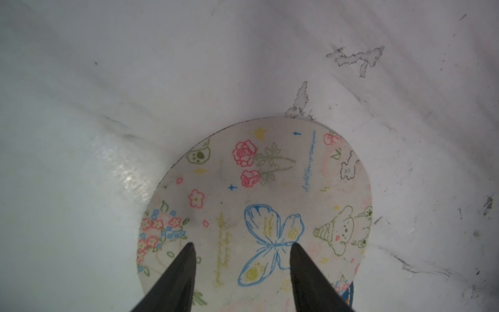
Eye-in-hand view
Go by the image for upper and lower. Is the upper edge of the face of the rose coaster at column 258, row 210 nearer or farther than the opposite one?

nearer

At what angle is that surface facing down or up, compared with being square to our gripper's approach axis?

up by 16°

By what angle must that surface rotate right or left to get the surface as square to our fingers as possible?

turn it left by 16°

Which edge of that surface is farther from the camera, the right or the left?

the right edge

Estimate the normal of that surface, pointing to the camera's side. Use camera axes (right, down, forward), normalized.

x=0.28, y=0.19, z=-0.94

